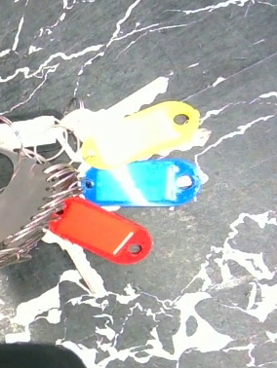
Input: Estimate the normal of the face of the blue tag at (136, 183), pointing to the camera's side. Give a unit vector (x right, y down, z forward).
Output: [0.11, -0.05, -0.99]
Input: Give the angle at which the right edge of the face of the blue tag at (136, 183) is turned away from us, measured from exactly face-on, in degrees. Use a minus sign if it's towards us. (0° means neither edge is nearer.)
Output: 6
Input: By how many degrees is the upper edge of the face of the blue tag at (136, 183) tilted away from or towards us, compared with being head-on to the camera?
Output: 3° away
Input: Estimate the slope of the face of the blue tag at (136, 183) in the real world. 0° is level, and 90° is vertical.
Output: 2°
